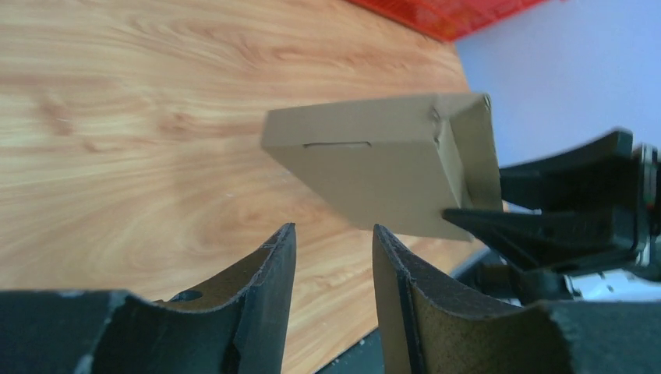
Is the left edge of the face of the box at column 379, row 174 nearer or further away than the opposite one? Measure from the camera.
Further away

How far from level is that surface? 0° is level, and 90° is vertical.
82°

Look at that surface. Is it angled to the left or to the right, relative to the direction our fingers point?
To the left

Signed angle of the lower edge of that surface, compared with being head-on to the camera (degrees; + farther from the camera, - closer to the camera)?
65

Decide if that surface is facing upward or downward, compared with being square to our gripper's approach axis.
Downward

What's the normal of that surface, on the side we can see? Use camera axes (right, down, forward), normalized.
x=-0.29, y=0.89, z=-0.35

